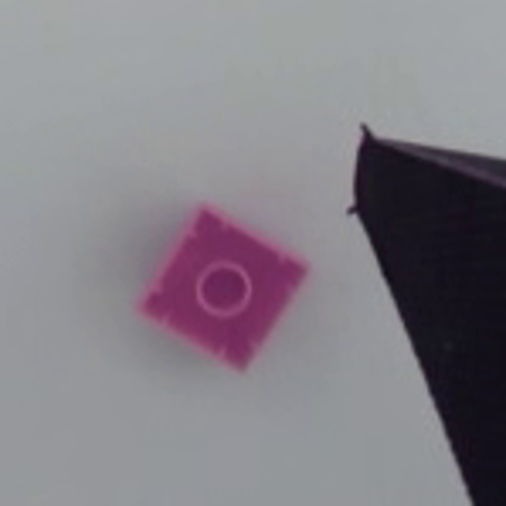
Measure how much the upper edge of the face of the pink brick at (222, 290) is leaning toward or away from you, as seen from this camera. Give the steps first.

Normal (right, down, forward): (0.14, 0.03, -0.99)
Result: Toward by 5°.

